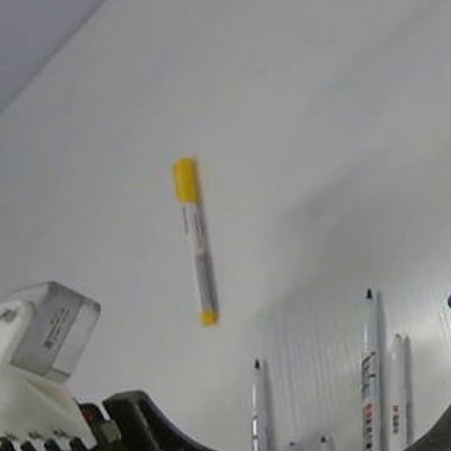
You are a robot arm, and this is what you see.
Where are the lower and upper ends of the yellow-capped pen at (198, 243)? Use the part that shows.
(213, 325) and (183, 157)

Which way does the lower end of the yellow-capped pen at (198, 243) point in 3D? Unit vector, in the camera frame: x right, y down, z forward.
(0.13, 0.85, -0.51)

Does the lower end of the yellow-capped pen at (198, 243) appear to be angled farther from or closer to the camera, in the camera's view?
Closer to the camera

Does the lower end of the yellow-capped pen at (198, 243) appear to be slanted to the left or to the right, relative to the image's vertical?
To the right

